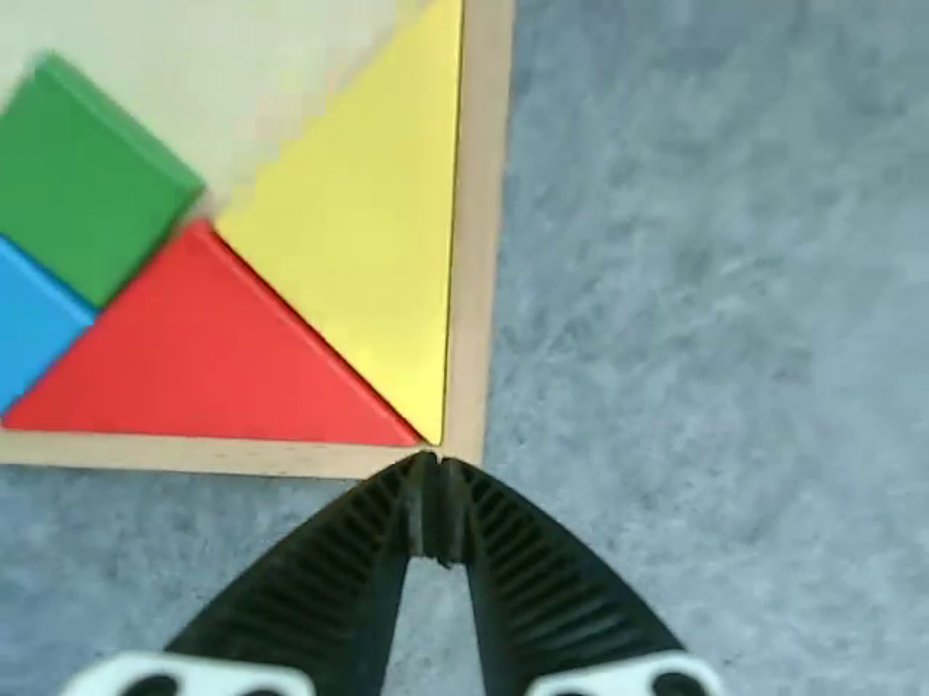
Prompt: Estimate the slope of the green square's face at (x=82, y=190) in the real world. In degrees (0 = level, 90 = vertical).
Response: 2 degrees.

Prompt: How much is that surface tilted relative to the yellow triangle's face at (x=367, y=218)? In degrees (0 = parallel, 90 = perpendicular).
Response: 6 degrees.

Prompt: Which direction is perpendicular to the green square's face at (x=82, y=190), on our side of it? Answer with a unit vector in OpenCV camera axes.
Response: x=-0.04, y=0.31, z=-0.95

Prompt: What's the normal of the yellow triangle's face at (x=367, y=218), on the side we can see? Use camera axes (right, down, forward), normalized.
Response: x=0.03, y=0.25, z=-0.97

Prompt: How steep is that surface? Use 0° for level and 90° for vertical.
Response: 5 degrees.

